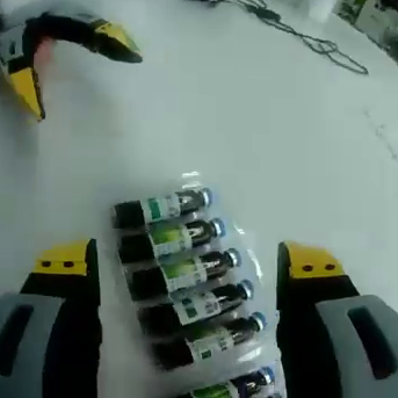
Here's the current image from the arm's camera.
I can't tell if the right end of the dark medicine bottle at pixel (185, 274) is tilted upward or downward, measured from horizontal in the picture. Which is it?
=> Upward.
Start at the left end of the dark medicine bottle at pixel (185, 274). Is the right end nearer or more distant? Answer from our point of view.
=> More distant.
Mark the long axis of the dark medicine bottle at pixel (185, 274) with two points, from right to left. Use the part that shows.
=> (240, 255) and (129, 287)
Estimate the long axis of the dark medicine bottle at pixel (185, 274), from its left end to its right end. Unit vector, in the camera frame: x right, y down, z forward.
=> x=0.92, y=-0.22, z=0.33
